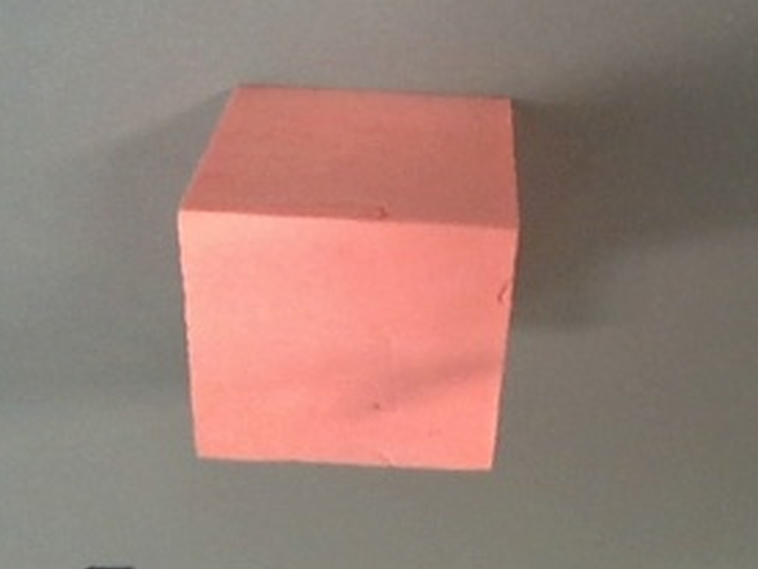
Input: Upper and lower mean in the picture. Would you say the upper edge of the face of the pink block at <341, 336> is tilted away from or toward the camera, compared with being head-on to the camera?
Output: Toward
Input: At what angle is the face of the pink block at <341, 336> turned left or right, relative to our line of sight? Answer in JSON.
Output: {"direction": "left", "degrees": 8}
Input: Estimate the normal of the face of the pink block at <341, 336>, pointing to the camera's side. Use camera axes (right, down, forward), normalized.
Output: [-0.08, 0.53, -0.85]
